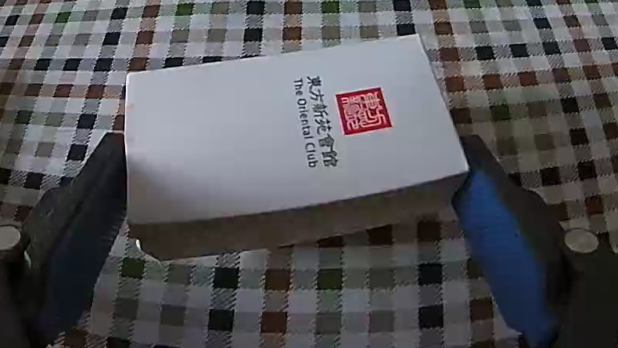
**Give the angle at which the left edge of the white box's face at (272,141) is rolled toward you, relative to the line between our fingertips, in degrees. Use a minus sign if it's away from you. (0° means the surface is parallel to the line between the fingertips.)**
-3

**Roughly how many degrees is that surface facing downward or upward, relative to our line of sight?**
23° up

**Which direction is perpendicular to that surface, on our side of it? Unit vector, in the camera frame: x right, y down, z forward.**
x=-0.01, y=-0.32, z=-0.95

